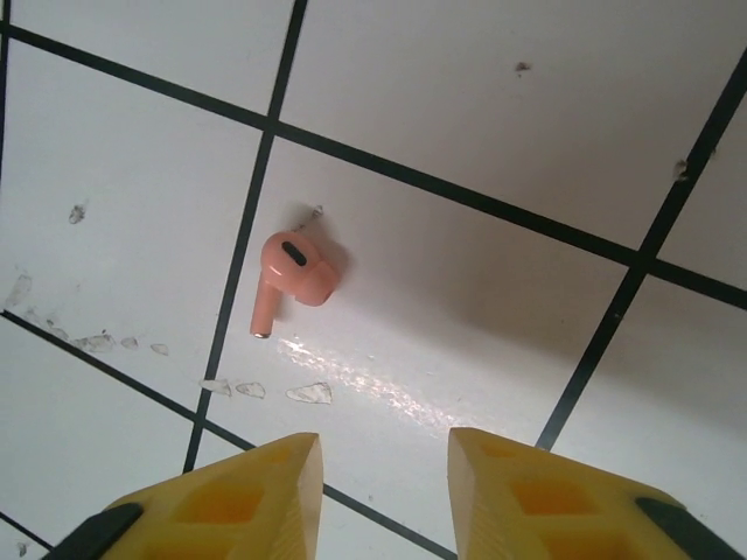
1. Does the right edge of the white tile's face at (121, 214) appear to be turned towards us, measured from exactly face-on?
Yes
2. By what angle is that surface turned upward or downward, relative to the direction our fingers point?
Up by 14°
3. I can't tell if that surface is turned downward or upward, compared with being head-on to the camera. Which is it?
Down
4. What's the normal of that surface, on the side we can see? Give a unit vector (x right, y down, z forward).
x=-0.31, y=0.20, z=-0.93
